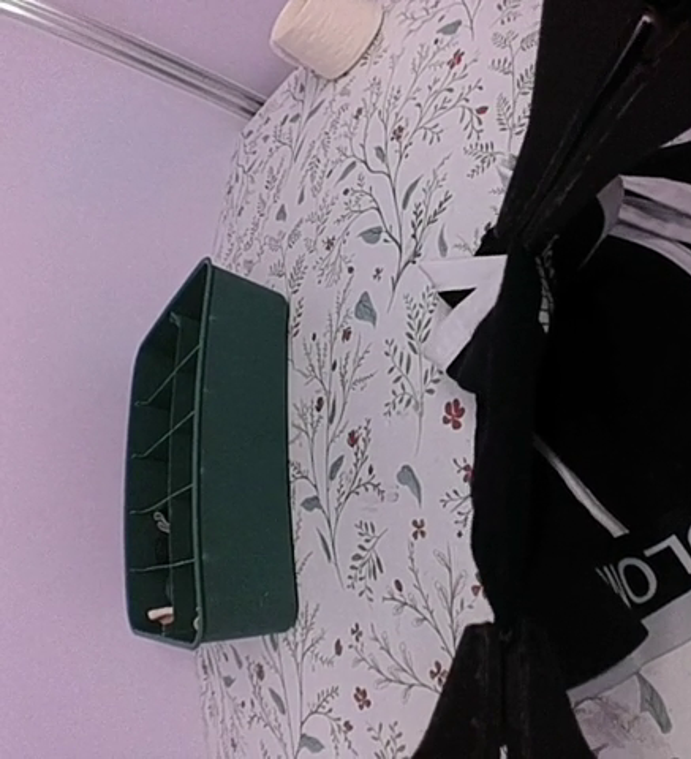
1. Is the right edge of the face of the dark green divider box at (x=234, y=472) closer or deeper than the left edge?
Deeper.
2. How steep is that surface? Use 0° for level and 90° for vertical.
83 degrees.
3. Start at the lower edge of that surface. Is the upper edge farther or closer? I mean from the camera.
Farther.
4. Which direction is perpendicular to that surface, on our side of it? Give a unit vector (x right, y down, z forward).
[0.67, -0.30, -0.68]
